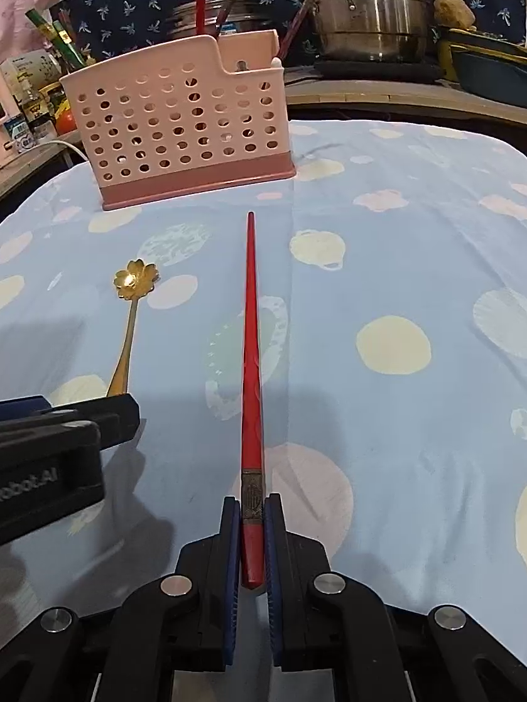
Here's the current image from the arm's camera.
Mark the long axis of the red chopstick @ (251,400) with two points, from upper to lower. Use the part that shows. (250,212) and (253,588)
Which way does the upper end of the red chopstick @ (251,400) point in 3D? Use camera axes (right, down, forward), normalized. x=-0.03, y=-0.70, z=0.72
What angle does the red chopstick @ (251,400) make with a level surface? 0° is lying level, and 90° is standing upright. 3°
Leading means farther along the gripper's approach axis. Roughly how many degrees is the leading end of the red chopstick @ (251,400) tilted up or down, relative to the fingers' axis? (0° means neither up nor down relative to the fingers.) up by 38°
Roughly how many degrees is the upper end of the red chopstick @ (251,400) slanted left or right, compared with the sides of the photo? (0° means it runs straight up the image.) 0°
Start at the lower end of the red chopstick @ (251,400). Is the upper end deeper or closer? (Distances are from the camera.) deeper
